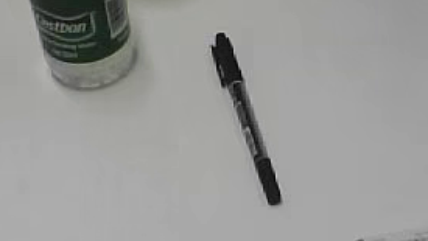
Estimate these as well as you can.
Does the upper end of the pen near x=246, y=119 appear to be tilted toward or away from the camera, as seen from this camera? away from the camera
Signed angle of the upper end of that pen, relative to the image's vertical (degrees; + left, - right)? 20
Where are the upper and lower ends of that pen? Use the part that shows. x=215, y=34 and x=278, y=204
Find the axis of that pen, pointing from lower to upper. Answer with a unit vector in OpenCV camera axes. x=-0.23, y=-0.71, z=0.66
